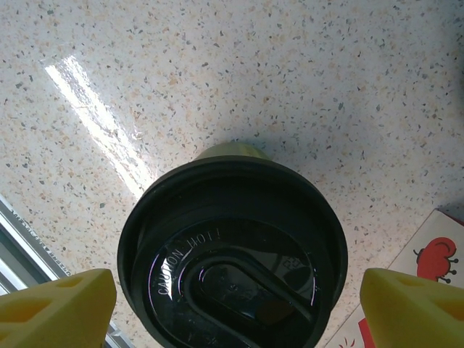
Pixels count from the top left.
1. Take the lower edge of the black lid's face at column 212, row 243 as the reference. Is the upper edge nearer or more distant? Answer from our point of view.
Nearer.
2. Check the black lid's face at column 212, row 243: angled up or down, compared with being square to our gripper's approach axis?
Up.
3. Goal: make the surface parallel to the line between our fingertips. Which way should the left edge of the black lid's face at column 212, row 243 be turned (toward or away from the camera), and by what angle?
Turn it toward the camera by 1°.
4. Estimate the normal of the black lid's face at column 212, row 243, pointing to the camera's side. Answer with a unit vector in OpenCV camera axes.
x=-0.02, y=0.30, z=-0.95
